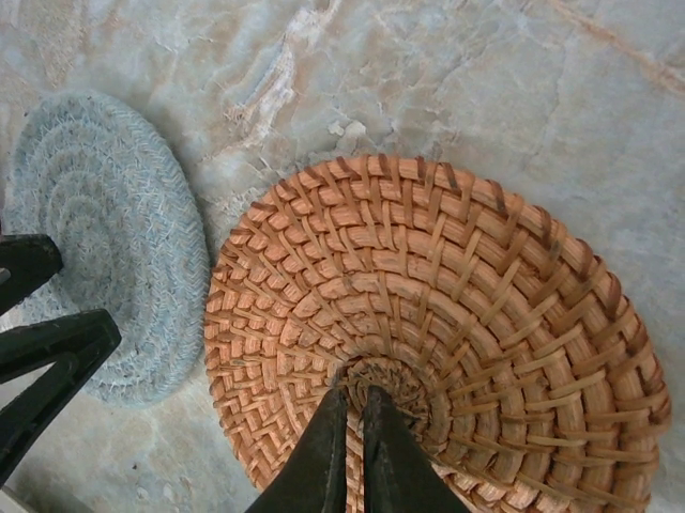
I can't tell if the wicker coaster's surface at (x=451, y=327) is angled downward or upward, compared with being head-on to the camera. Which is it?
down
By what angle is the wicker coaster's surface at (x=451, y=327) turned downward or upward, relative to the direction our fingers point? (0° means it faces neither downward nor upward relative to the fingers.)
18 degrees up
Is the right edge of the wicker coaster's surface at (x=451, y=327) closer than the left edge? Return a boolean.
true
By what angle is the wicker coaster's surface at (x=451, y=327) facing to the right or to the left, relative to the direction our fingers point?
29 degrees left
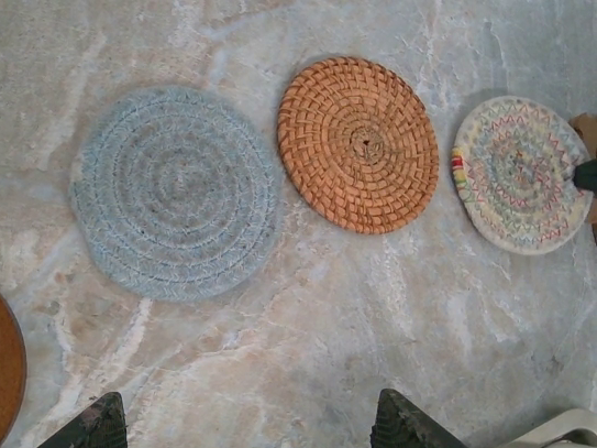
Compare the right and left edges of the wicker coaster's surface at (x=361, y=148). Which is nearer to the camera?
left
